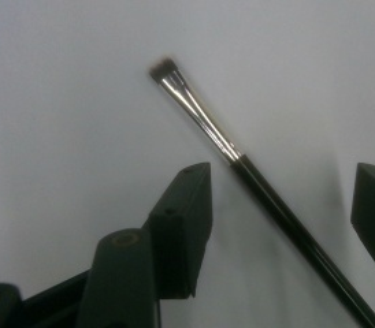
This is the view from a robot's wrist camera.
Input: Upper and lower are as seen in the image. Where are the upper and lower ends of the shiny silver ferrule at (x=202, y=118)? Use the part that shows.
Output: (x=165, y=74) and (x=236, y=159)
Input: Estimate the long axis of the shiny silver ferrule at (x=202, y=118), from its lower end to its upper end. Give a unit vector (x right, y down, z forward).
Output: x=-0.63, y=-0.77, z=0.10
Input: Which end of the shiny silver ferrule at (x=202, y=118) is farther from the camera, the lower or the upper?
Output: upper
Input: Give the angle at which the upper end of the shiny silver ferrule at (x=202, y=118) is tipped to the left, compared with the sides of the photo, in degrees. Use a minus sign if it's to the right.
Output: 40
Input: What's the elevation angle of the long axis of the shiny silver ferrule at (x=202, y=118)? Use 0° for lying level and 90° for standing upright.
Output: 1°
